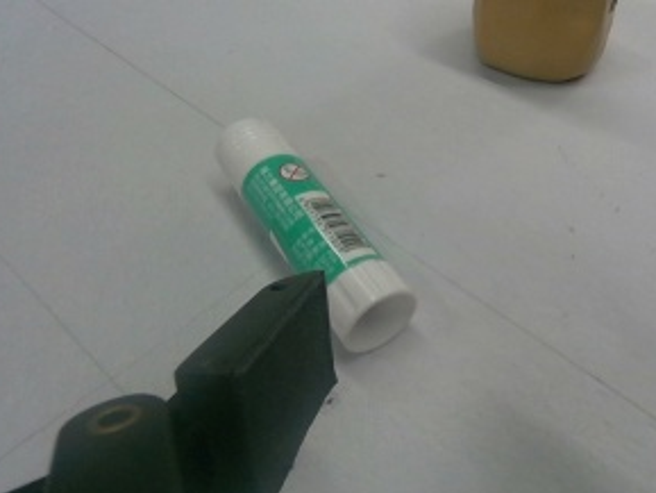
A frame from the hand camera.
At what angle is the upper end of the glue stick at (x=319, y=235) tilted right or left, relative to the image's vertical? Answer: Left by 39 deg
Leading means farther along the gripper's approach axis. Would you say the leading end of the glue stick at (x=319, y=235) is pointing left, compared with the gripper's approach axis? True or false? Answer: True
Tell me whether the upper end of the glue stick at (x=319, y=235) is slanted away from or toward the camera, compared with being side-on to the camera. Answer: Away
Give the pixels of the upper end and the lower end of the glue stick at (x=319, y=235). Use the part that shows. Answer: (x=230, y=125) and (x=397, y=333)
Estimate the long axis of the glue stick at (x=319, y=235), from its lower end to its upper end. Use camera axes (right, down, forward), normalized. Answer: [-0.50, -0.64, 0.59]
